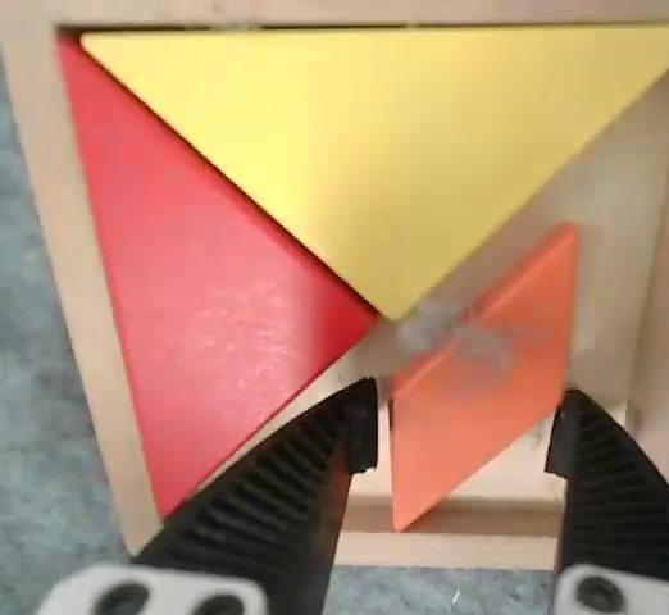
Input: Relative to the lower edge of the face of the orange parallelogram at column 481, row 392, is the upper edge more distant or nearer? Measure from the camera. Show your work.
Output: Normal (right, down, forward): x=-0.17, y=0.41, z=-0.90
Result: nearer
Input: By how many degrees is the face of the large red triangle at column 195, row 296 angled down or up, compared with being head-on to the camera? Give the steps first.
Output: Normal (right, down, forward): x=-0.20, y=0.40, z=-0.90
Result: 24 deg down
